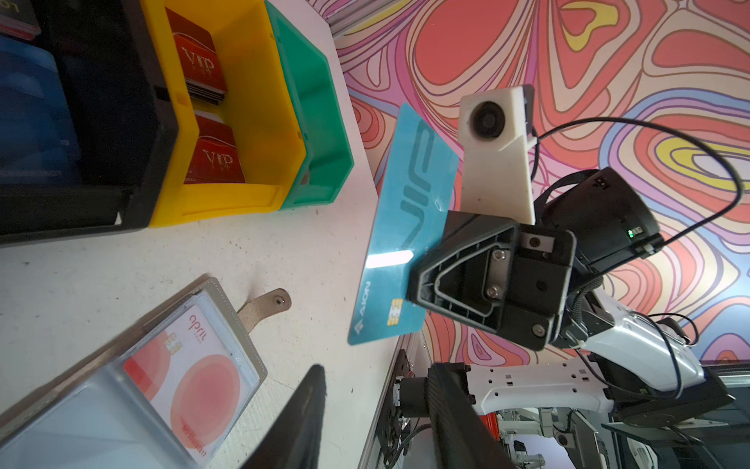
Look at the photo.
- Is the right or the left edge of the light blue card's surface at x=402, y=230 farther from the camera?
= the right edge
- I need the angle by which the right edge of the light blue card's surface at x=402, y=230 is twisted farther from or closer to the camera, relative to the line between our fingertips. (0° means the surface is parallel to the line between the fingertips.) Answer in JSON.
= {"direction": "farther", "degrees": 45}
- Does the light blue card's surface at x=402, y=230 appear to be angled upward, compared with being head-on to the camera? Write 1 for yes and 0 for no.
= 0
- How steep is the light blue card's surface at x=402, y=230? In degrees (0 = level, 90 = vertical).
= 32°
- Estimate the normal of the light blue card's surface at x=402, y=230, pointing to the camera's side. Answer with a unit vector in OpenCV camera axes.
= [0.71, 0.16, -0.69]
